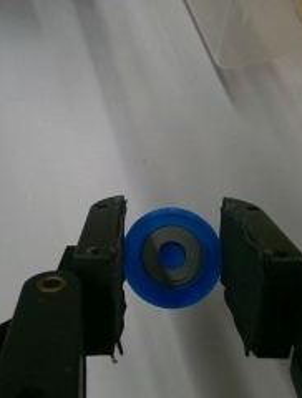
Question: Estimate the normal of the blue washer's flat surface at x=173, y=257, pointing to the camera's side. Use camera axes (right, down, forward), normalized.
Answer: [0.05, -0.05, -1.00]

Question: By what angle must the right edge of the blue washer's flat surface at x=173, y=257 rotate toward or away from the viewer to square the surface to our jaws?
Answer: 0°

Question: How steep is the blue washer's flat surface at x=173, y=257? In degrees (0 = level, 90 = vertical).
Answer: 19°

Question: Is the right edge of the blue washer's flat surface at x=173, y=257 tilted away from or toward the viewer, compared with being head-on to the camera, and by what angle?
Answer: 6° away

